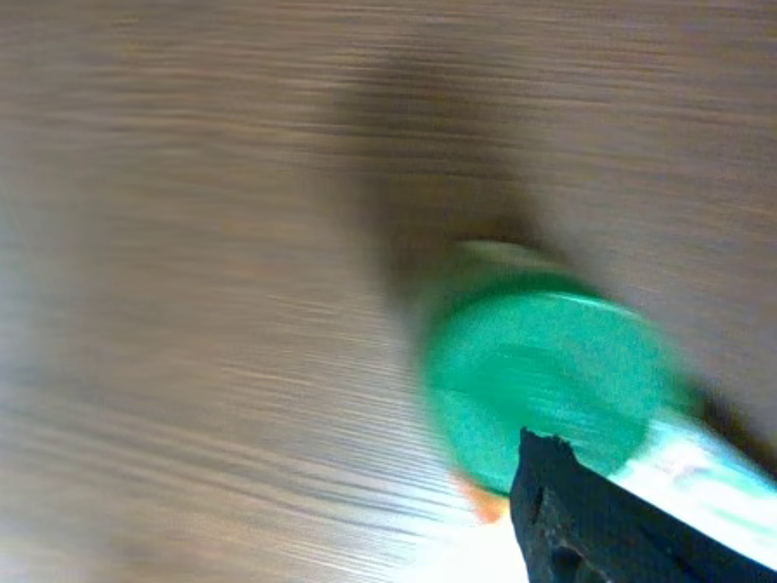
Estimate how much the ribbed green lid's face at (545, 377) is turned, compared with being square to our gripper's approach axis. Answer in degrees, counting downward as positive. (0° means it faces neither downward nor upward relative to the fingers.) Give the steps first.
Normal (right, down, forward): (0.06, 0.18, -0.98)
Fingers: (-0.26, -0.45, 0.86)
Result: -16
